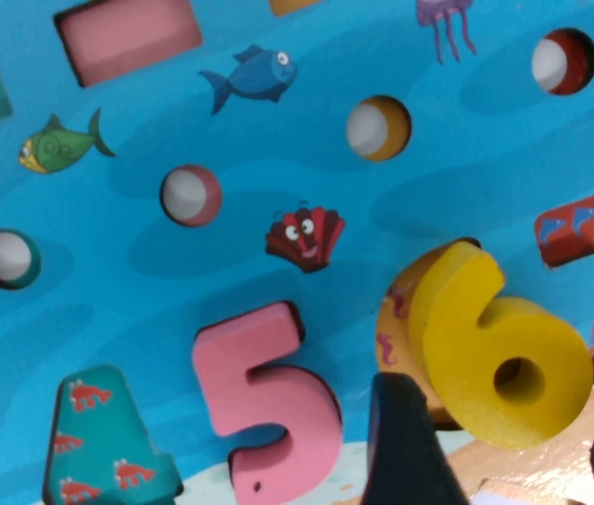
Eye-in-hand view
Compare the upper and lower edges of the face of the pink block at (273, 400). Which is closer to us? The upper edge
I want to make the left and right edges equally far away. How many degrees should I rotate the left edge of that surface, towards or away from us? Turn it away from us by 6°
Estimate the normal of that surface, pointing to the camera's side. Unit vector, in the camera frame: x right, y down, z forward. [0.13, 0.18, -0.97]
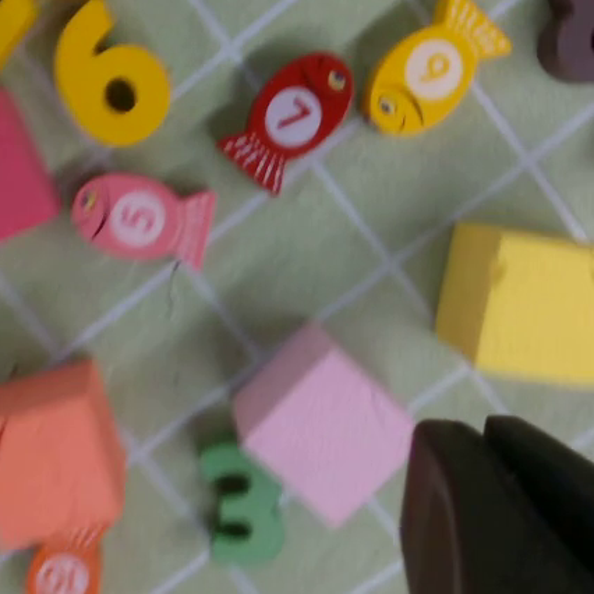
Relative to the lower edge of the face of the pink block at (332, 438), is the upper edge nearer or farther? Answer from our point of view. Nearer
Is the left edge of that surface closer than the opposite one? Yep
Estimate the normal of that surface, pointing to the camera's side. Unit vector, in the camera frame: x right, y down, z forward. [0.16, 0.15, -0.98]
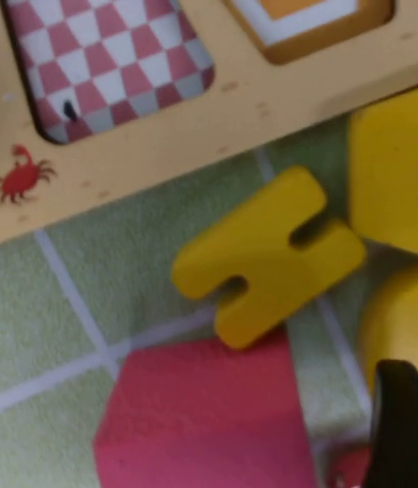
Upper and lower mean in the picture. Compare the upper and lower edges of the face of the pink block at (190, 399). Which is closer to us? The lower edge
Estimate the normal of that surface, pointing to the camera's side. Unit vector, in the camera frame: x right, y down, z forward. [-0.22, -0.93, -0.28]
